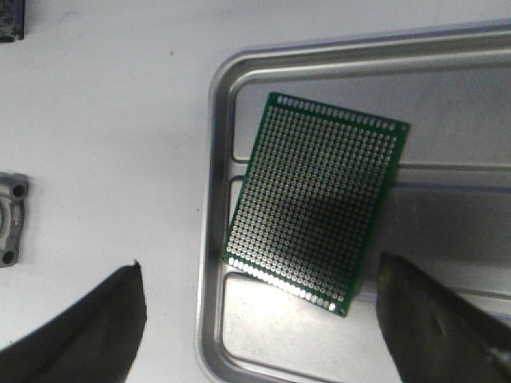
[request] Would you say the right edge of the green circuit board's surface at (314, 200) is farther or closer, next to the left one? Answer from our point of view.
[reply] closer
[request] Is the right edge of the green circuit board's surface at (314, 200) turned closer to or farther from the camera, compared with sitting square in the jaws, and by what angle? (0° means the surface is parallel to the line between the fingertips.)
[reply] closer to the camera by 23°
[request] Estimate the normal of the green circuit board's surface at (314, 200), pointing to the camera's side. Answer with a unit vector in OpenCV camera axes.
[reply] (-0.41, -0.02, -0.91)
